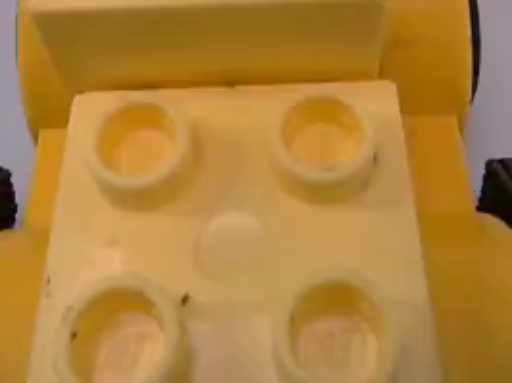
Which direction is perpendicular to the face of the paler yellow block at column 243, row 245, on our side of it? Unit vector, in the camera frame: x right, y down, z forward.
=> (-0.06, -0.38, -0.92)
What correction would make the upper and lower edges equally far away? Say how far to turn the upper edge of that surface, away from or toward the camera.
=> Turn it toward the camera by 19 deg
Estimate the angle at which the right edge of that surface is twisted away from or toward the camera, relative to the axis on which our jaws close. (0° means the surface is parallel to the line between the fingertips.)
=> Toward by 3 deg
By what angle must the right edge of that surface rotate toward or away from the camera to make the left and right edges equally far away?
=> Turn it away from the camera by 4 deg
